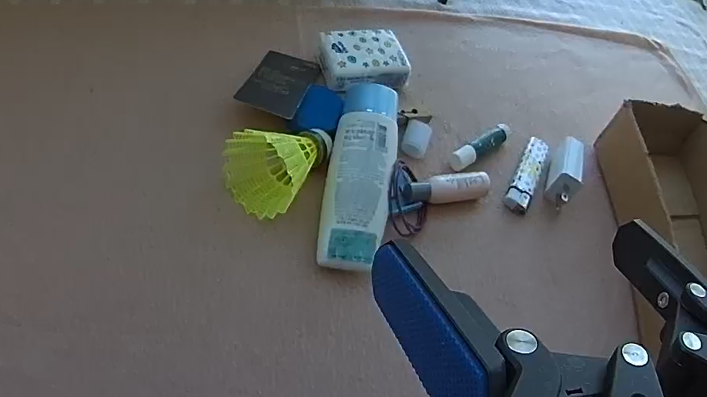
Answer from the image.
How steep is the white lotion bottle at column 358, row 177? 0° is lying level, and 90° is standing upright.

9 degrees

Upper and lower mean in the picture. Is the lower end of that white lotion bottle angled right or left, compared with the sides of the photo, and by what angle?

left by 8 degrees

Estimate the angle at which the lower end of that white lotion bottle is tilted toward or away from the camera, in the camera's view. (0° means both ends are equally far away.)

toward by 28 degrees

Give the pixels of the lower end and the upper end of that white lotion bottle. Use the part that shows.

column 342, row 270 and column 369, row 83

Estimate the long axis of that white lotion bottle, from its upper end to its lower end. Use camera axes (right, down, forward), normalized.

(-0.13, 0.90, -0.41)

